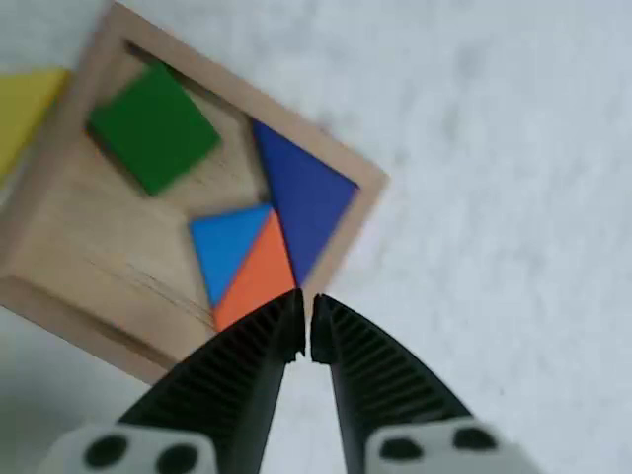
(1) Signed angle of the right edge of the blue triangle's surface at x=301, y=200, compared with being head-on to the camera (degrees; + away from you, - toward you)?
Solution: 4
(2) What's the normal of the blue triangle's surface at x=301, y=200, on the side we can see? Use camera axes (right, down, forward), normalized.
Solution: [0.11, 0.12, -0.99]
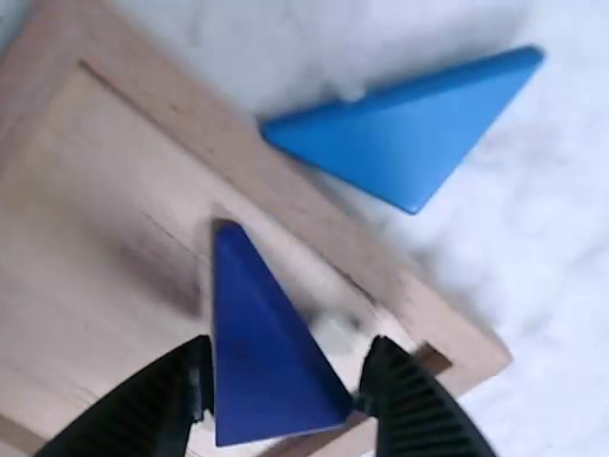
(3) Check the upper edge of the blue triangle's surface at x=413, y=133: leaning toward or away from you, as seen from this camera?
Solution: toward
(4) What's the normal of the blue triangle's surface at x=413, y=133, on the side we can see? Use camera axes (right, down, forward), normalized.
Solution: [0.05, 0.47, -0.88]
